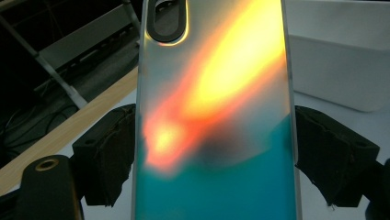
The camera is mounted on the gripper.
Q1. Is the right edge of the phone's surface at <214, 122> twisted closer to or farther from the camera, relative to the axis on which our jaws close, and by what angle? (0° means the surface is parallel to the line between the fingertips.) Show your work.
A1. Normal (right, down, forward): [-0.02, -0.11, -0.99]
Line between the fingertips: [1.00, 0.00, 0.00]
Result: Closer by 1°.

